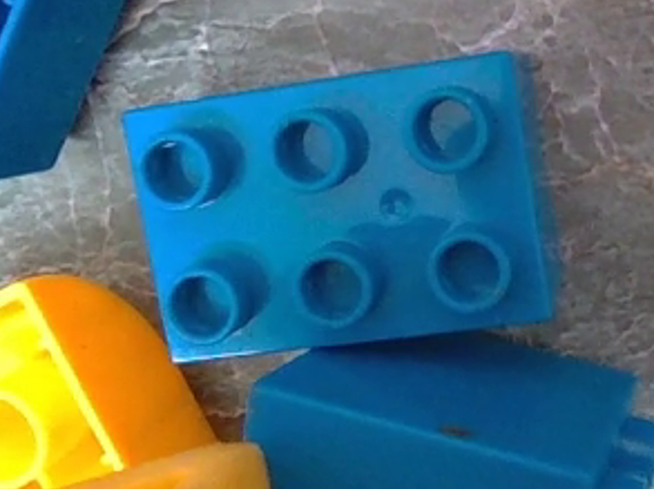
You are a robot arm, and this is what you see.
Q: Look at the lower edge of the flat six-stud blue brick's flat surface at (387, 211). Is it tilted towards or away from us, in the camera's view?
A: away
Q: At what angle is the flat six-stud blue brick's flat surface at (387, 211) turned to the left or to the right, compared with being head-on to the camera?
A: left by 17°
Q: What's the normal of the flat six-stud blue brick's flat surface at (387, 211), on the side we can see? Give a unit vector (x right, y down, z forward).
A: x=-0.35, y=0.19, z=-0.92
